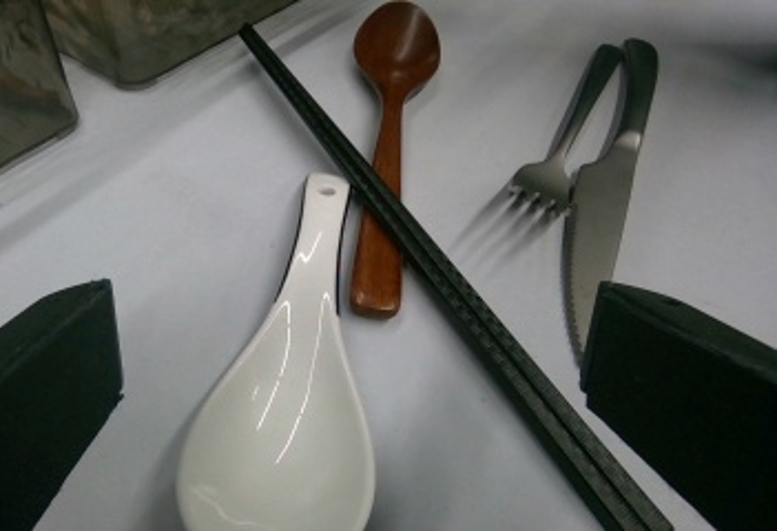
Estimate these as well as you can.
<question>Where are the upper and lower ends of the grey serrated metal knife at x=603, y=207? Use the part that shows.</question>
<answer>x=654, y=40 and x=559, y=351</answer>
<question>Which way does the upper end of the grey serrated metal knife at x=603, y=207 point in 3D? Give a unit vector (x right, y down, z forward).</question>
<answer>[0.42, -0.67, 0.61]</answer>
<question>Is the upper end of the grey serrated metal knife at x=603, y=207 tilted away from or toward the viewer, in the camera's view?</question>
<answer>away from the viewer</answer>
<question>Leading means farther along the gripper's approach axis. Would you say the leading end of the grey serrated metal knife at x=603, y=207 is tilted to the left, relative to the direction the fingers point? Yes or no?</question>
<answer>no</answer>
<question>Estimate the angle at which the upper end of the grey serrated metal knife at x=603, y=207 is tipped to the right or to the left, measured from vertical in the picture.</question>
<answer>17 degrees to the right</answer>
